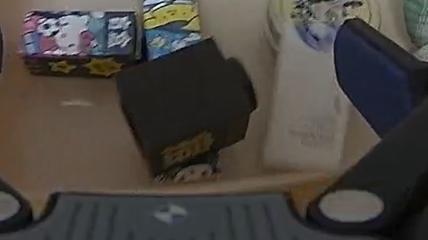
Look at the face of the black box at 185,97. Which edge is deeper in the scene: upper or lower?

upper

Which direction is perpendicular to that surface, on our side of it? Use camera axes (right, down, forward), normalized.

[0.06, -0.41, -0.91]

